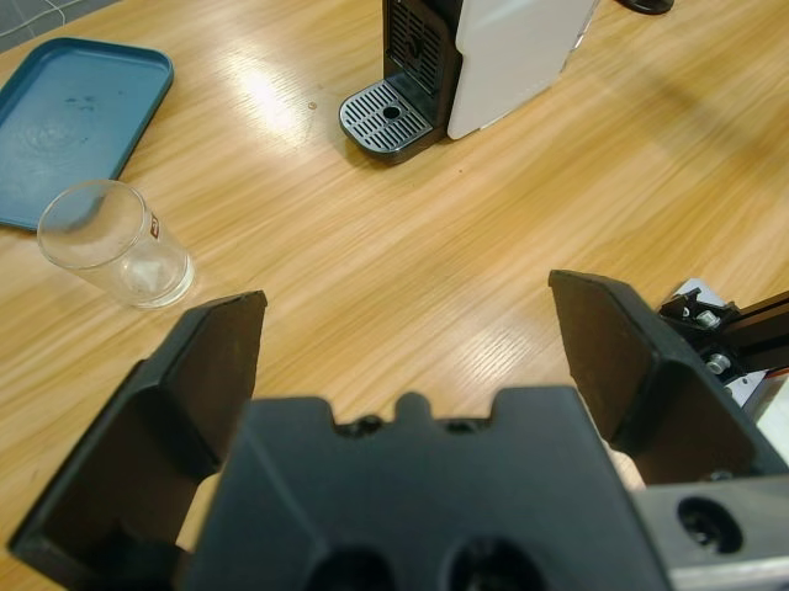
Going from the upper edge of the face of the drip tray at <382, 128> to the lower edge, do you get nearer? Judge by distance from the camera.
Yes
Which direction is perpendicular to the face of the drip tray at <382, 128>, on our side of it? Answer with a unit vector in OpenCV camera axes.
x=0.07, y=-0.37, z=-0.93
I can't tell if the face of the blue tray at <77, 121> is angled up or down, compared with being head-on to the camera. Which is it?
Up
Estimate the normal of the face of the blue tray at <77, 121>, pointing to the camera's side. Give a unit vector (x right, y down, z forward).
x=0.08, y=-0.37, z=-0.92
